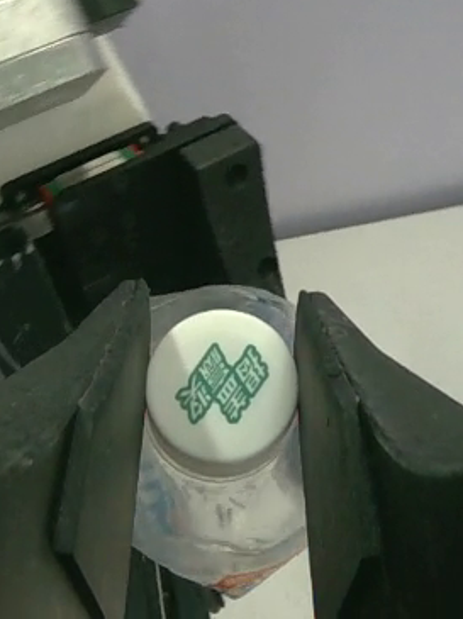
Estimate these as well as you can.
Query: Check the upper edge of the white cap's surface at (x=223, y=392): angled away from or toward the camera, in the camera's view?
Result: away from the camera
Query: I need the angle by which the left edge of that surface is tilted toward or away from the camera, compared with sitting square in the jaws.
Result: toward the camera by 2 degrees
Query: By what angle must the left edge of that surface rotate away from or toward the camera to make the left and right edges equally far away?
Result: turn it away from the camera by 2 degrees
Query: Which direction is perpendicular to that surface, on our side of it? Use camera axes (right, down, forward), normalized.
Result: x=0.04, y=-0.31, z=-0.95
